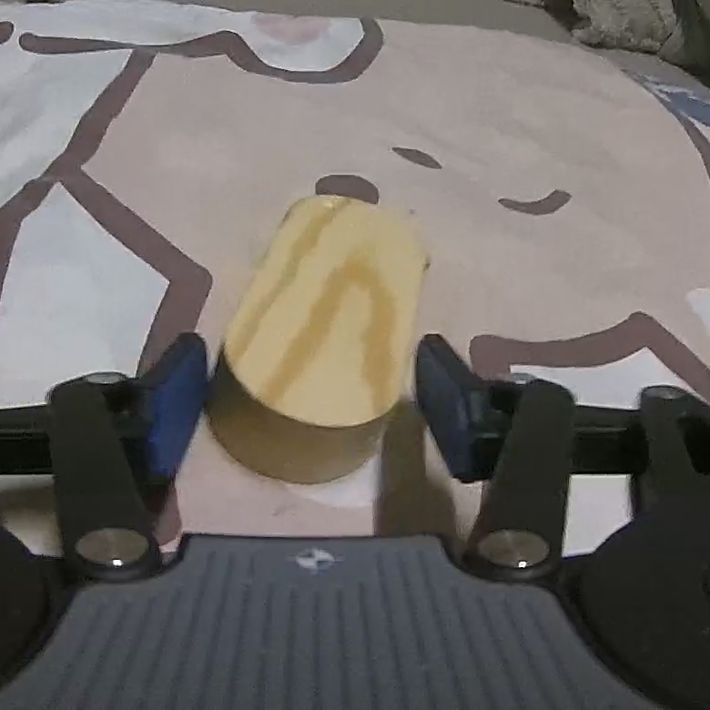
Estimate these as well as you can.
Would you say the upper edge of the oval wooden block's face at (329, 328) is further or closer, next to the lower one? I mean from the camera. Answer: further
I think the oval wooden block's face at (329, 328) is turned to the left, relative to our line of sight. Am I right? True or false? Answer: false
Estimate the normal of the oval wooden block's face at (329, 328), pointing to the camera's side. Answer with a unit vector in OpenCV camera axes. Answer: (0.28, -0.66, -0.69)
